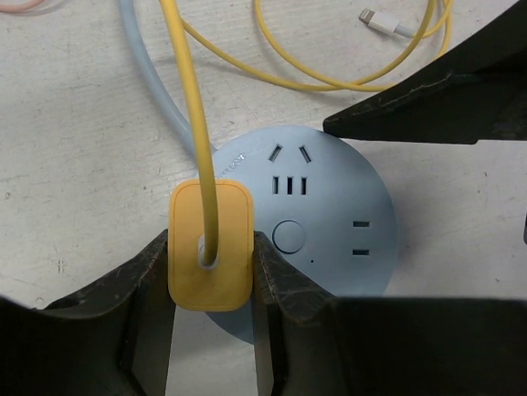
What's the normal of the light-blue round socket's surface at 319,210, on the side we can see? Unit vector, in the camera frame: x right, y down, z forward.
[0.12, -0.05, -0.99]
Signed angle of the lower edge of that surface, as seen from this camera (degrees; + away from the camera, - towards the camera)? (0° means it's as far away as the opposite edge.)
-1
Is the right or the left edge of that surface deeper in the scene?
Right.
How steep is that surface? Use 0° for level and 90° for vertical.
3°.
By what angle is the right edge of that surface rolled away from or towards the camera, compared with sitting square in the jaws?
2° away.
